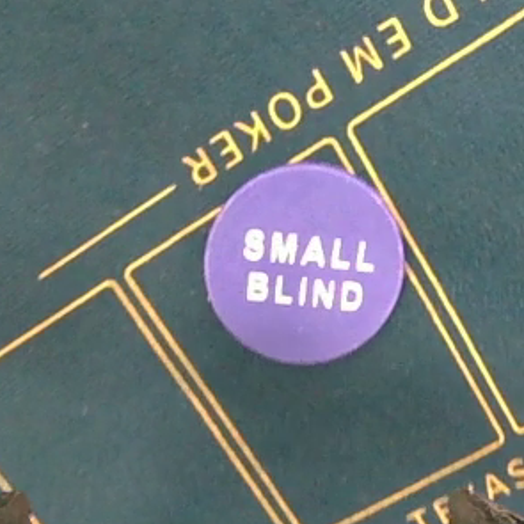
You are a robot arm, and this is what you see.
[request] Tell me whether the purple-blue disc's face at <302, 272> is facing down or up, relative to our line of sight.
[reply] Down.
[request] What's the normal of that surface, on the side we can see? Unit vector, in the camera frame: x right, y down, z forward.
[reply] [-0.03, 0.16, -0.99]
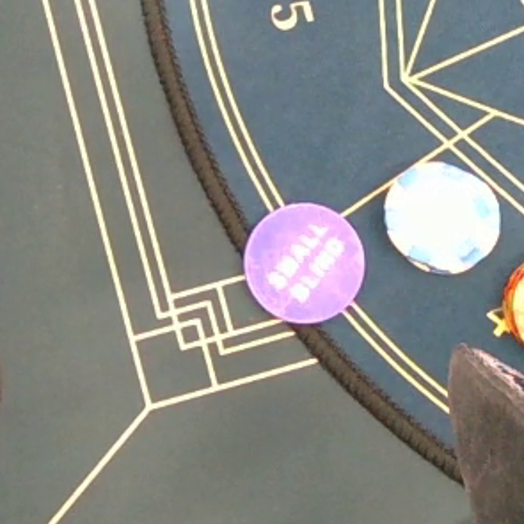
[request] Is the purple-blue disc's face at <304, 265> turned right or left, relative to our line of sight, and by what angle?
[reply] Right by 5°.
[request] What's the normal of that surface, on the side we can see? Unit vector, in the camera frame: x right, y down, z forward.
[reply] [0.02, -0.09, -1.00]
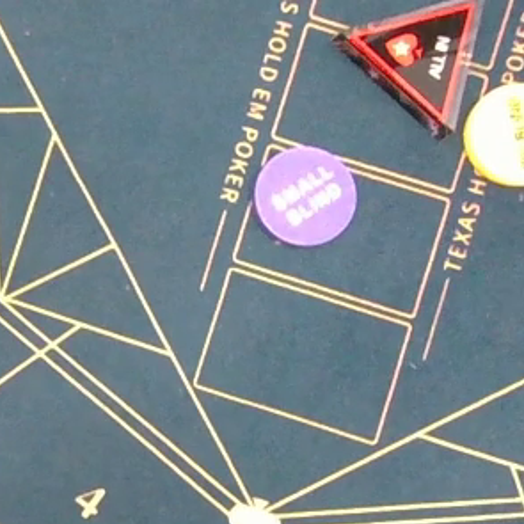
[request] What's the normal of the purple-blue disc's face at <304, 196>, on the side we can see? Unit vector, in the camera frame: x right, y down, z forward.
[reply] [0.38, -0.26, -0.89]
